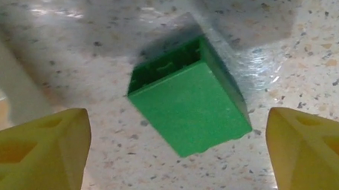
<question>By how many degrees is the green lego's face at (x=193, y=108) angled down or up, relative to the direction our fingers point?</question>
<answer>down by 1°</answer>
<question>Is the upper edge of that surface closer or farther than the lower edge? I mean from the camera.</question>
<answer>closer</answer>
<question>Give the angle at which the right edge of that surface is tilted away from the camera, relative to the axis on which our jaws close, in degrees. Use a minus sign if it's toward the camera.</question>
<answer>0</answer>
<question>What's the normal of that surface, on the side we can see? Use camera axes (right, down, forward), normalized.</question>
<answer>[-0.01, 0.67, -0.74]</answer>
